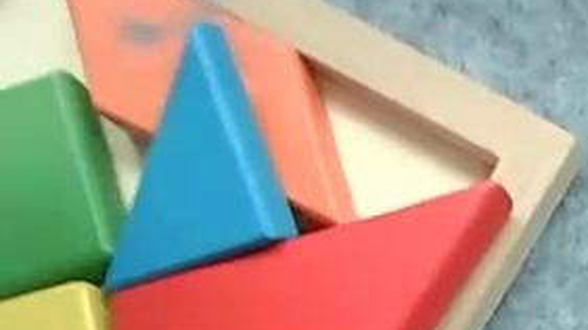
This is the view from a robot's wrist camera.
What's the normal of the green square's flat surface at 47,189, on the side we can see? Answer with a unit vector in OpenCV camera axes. x=-0.34, y=-0.41, z=-0.85
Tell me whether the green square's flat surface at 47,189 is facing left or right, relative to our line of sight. Left
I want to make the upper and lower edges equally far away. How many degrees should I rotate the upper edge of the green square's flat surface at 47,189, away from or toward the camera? Turn it 25° toward the camera
